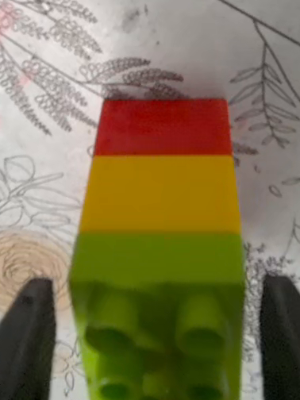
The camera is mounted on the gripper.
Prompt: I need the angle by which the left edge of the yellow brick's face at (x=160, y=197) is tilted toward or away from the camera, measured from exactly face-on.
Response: away by 4 degrees

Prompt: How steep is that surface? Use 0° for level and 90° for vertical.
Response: 90 degrees

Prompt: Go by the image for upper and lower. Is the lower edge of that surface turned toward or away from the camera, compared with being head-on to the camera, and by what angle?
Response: toward by 44 degrees

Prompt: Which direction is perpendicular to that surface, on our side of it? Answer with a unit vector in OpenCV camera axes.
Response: x=-0.06, y=-0.68, z=-0.73

